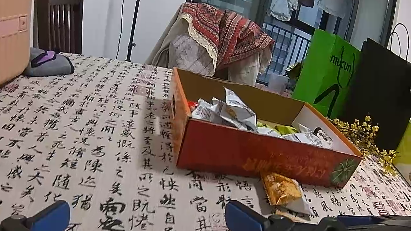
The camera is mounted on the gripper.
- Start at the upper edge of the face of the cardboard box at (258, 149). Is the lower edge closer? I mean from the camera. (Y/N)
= N
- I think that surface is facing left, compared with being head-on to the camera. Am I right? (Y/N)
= N
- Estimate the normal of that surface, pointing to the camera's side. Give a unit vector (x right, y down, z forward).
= (0.16, 0.49, -0.86)
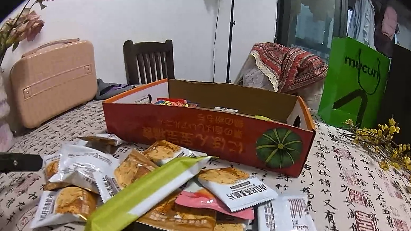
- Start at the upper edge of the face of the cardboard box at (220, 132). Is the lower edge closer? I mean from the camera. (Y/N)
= N
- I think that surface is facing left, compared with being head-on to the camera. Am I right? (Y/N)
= Y
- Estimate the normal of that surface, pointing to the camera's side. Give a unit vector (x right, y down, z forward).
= (-0.34, 0.35, -0.87)
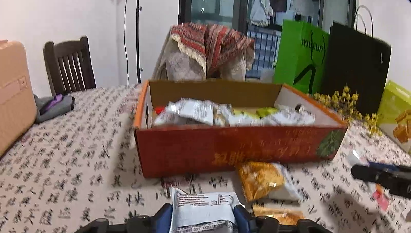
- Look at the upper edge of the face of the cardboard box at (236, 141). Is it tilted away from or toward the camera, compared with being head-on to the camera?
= Toward the camera
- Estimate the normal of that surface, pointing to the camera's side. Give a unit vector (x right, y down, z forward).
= (0.21, 0.45, -0.87)
